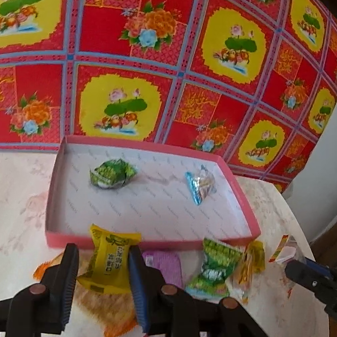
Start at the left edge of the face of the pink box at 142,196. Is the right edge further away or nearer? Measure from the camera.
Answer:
Further away.
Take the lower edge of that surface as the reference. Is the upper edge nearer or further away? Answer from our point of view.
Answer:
Further away.
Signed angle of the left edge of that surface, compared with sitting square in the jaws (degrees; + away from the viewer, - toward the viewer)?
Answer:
-6
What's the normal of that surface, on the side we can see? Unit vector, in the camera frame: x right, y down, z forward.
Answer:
[0.35, -0.74, -0.58]
